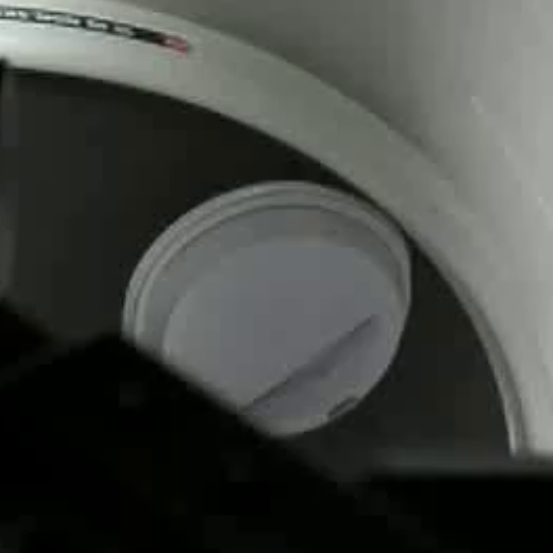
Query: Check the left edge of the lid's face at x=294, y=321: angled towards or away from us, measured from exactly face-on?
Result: towards us
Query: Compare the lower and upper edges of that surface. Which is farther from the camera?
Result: the lower edge
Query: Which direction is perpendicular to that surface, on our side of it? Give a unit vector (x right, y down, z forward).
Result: (0.25, 0.56, -0.79)
